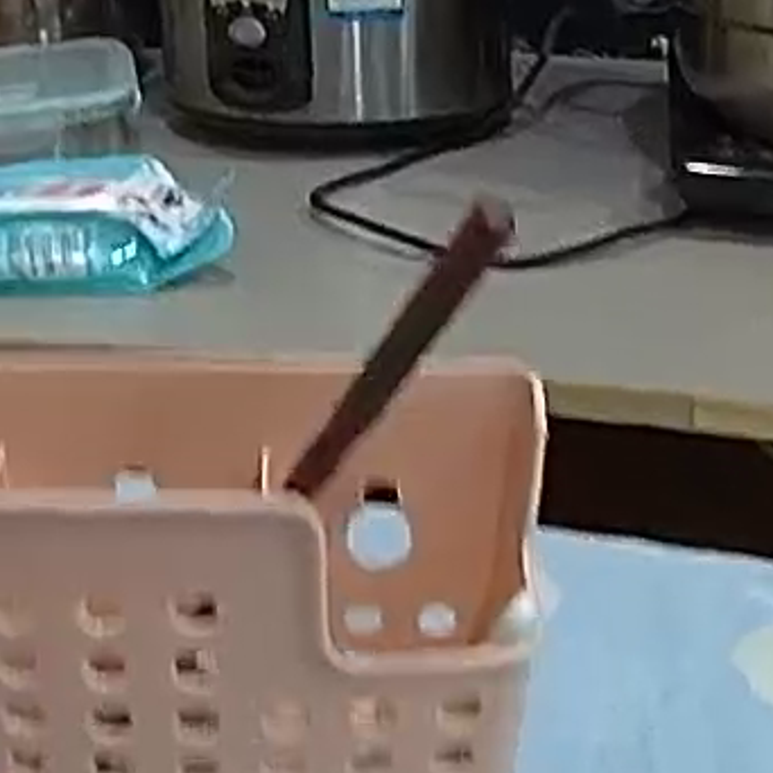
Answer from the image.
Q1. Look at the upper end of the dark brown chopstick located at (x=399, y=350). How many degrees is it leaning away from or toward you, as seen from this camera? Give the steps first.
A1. Ends: upper (x=502, y=206); lower (x=296, y=495)
Axis, lower to upper (right, down, forward): (0.49, -0.67, -0.55)
Result: Toward by 33°

